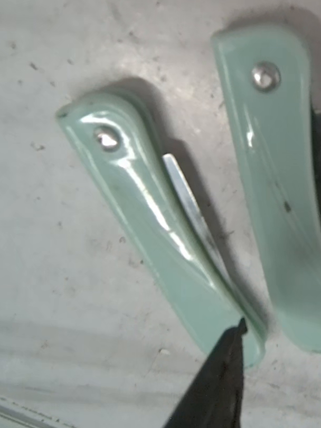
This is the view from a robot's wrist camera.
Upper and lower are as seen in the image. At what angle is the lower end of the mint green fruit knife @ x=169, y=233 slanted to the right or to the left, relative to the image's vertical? 29° right.
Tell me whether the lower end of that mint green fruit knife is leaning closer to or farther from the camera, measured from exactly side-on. Farther.
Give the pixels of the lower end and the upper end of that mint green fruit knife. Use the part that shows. x=247, y=372 and x=91, y=93
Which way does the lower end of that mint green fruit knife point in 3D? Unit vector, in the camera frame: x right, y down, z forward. [0.47, 0.81, 0.35]
